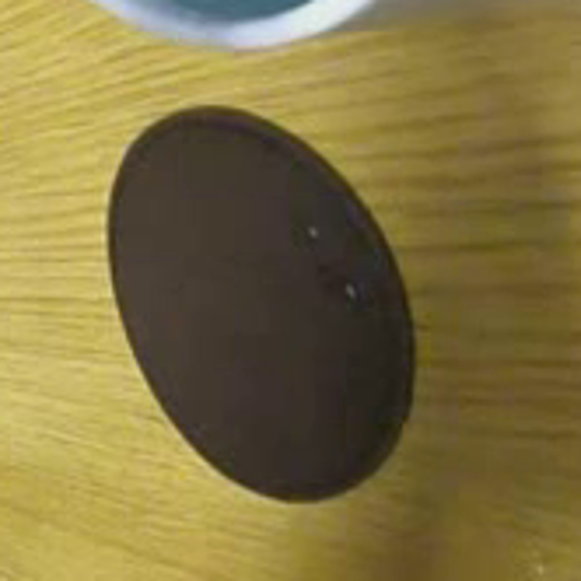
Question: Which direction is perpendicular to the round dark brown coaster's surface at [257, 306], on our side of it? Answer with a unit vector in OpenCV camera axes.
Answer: (-0.66, 0.27, -0.70)

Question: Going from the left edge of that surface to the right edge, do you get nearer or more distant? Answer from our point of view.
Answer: nearer

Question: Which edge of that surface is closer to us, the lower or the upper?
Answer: the upper edge

